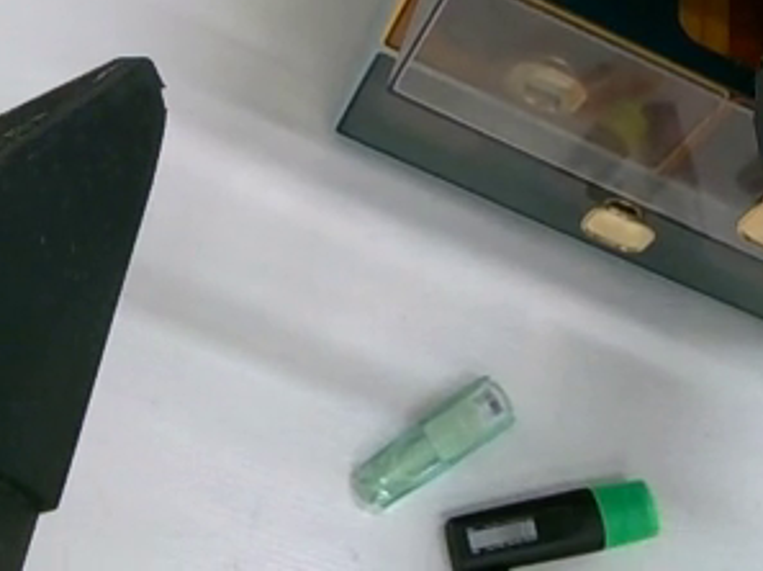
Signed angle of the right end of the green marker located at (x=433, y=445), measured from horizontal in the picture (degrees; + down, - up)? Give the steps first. Ends: right (x=505, y=395); left (x=357, y=498)
Result: -35
